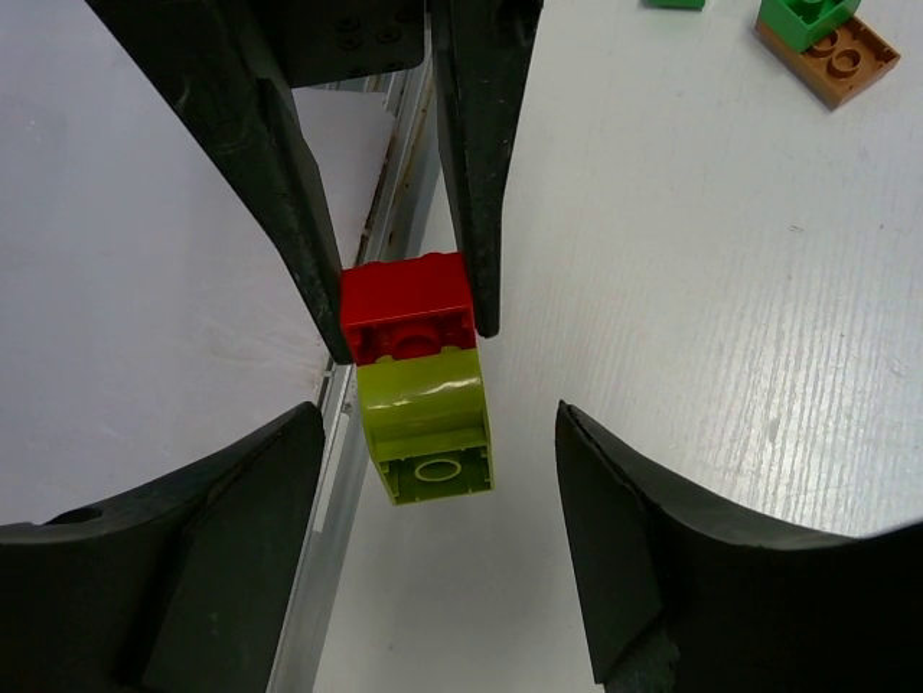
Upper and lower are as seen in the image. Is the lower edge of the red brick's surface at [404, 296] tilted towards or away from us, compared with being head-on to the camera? Towards
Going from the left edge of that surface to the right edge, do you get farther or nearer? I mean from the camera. Nearer
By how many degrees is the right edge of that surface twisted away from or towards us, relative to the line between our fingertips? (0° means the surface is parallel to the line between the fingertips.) 5° towards
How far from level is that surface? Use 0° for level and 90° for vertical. 28°
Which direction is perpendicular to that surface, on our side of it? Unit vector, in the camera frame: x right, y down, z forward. x=-0.09, y=-0.58, z=-0.81
